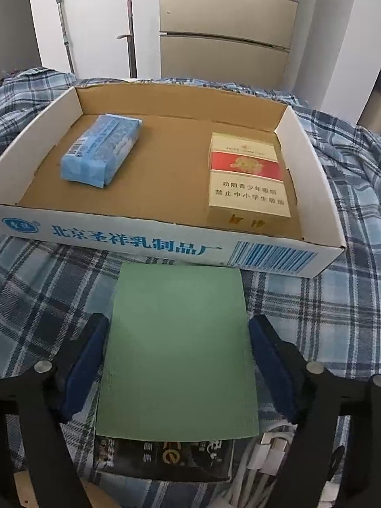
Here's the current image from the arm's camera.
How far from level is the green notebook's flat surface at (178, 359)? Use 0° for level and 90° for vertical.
15°
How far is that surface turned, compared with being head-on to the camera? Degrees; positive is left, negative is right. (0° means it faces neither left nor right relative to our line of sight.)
-5
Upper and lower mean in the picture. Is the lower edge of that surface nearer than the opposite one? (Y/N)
Y
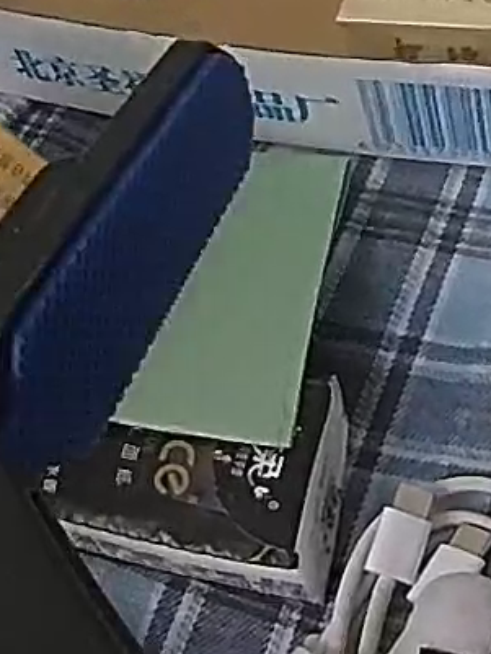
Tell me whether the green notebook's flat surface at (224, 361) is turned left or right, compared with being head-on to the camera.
left
